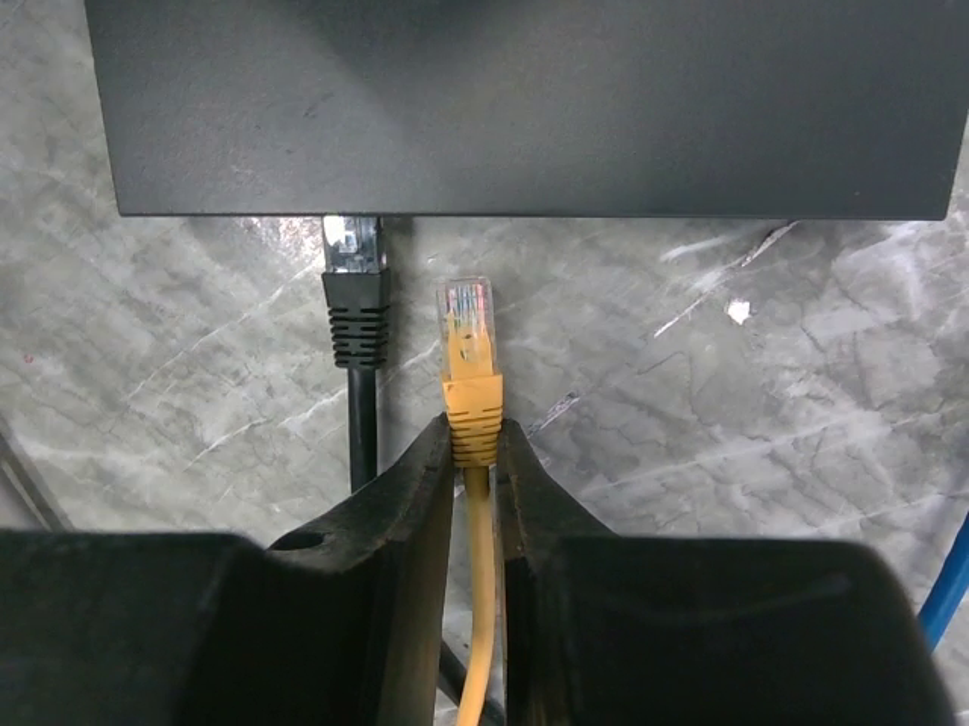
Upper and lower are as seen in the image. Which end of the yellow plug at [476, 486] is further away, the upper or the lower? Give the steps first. Ends: upper [464, 279]; lower [490, 724]
Axis, lower to upper (right, down, forward): x=-0.04, y=-0.92, z=-0.39
Result: Lower.
